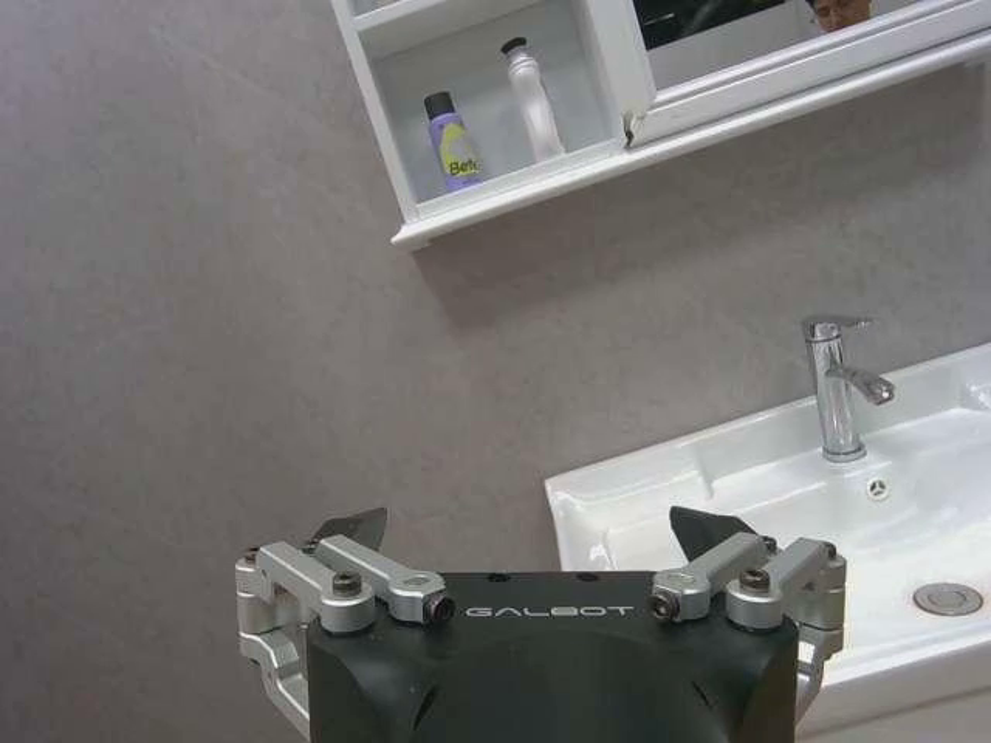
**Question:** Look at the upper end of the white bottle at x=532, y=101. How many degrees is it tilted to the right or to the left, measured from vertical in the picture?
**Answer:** 18 degrees to the left

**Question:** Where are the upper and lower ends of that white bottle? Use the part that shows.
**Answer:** x=513, y=39 and x=551, y=158

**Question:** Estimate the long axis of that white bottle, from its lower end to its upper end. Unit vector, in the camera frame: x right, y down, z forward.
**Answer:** [-0.31, -0.95, -0.06]

